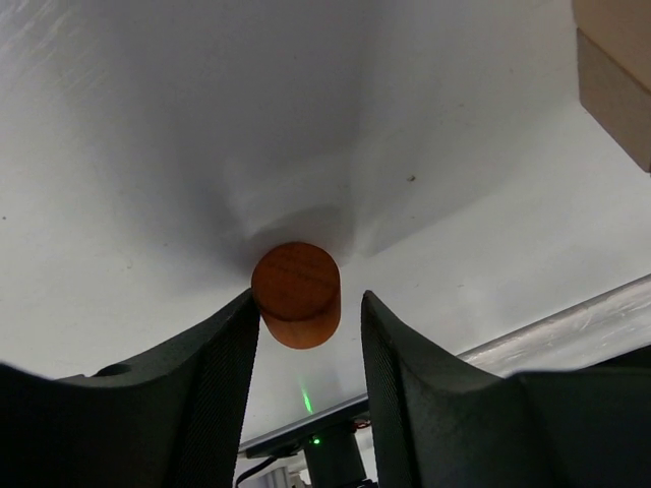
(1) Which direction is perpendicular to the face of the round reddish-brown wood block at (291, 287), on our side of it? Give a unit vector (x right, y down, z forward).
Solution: x=0.03, y=-0.28, z=-0.96
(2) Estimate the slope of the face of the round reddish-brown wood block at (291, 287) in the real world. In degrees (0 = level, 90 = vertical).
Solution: 74°
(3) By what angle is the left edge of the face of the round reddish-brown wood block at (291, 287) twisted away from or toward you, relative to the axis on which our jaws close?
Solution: toward me by 2°
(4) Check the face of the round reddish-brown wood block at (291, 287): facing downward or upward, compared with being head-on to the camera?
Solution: upward
